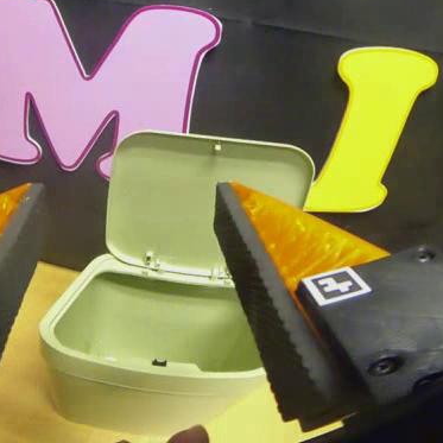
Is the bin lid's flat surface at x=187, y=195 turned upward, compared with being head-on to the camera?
No.
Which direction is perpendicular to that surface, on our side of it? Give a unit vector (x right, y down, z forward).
[-0.04, 0.54, -0.84]
